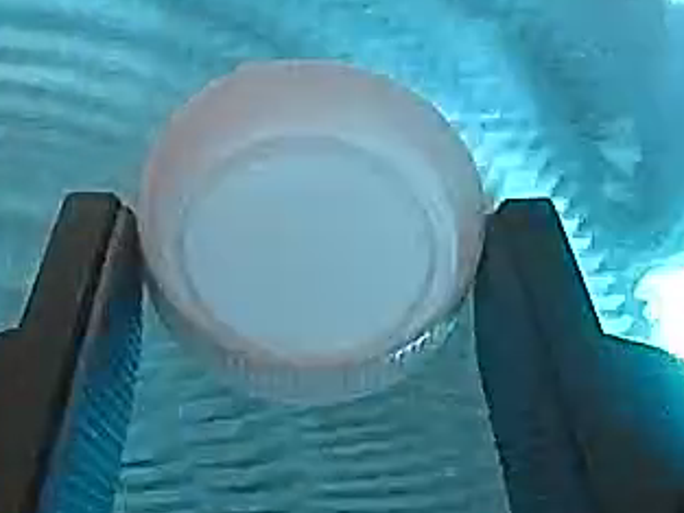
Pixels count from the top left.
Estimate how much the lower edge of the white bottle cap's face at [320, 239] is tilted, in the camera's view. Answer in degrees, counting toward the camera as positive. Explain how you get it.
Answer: Normal (right, down, forward): x=0.02, y=-0.09, z=-1.00
Result: 6
